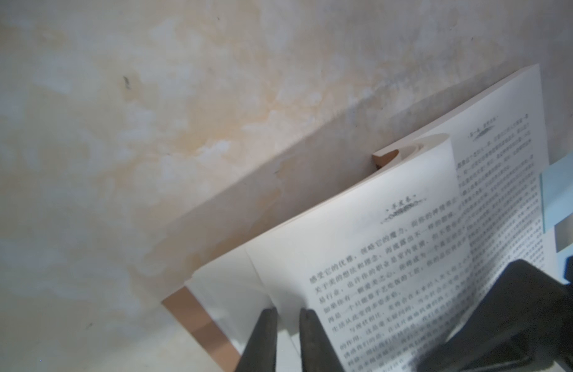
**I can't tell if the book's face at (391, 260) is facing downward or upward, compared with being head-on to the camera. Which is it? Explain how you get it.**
Normal (right, down, forward): (0.23, 0.11, -0.97)
Result: Down.

